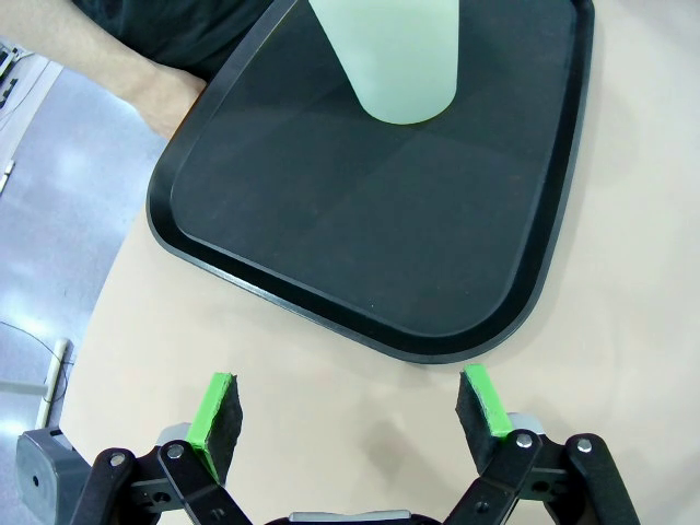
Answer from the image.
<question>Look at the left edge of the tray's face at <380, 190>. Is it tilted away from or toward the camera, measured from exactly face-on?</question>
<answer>away</answer>
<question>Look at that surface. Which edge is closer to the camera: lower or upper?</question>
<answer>lower</answer>
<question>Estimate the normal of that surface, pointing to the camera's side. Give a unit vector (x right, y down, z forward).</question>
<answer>(-0.24, -0.29, -0.93)</answer>
